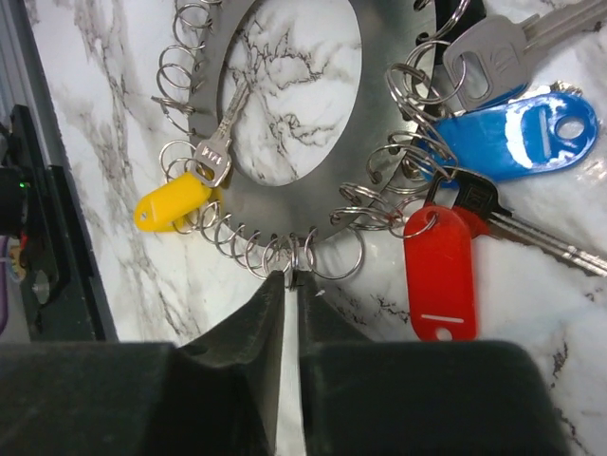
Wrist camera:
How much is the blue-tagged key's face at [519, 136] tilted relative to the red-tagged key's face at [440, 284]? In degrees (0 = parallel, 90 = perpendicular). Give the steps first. Normal (right, down, forward): (-0.51, 0.01, -0.86)
Other normal: (-0.65, 0.12, -0.75)
Result: 12 deg
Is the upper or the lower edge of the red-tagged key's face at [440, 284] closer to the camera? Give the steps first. Normal (right, down, forward): (-0.65, 0.12, -0.75)
Result: the upper edge
